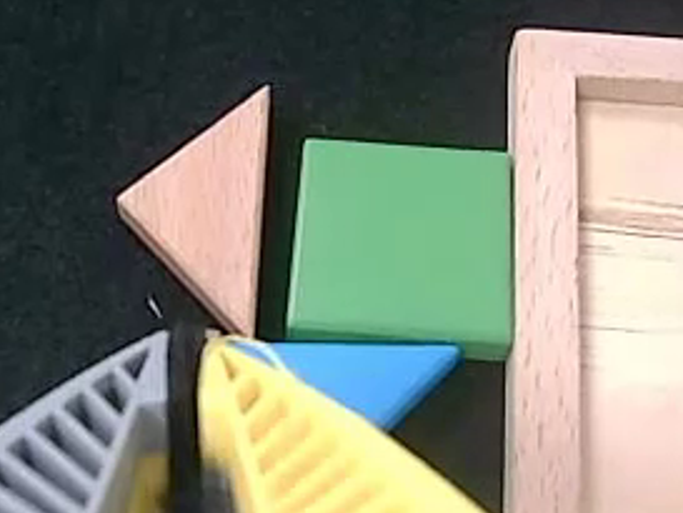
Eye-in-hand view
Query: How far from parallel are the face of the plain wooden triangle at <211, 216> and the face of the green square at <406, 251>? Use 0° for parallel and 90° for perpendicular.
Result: 2°.
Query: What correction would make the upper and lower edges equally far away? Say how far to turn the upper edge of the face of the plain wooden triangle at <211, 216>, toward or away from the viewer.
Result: Turn it toward the viewer by 27°.
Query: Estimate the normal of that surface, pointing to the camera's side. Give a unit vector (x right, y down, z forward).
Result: [0.07, -0.42, -0.91]
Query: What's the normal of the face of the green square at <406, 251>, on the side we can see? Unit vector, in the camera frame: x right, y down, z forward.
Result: [0.05, -0.40, -0.92]
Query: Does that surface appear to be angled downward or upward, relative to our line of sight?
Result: Upward.
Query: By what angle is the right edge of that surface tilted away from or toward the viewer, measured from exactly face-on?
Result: Away from the viewer by 7°.
